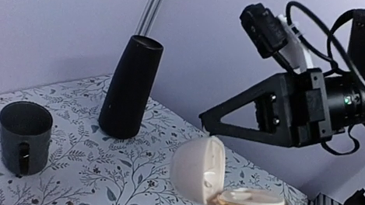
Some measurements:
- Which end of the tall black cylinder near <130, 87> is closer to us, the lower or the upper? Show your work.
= Ends: upper <149, 38>; lower <114, 137>
Axis, lower to upper (right, down, forward): x=0.38, y=-0.86, z=-0.35
Result: the upper end
